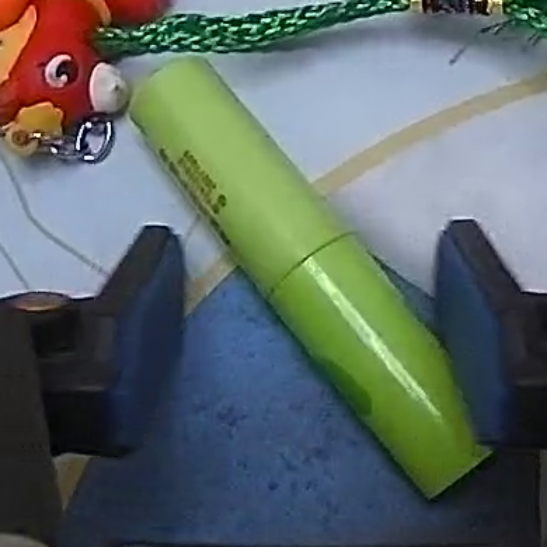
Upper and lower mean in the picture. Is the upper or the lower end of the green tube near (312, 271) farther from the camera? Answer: The upper end.
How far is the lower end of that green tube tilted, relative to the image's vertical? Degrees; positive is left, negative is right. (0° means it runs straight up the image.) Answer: -37
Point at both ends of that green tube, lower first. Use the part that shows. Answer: (467, 473) and (161, 64)
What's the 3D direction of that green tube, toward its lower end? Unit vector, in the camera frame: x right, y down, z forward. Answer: x=0.56, y=0.78, z=-0.27
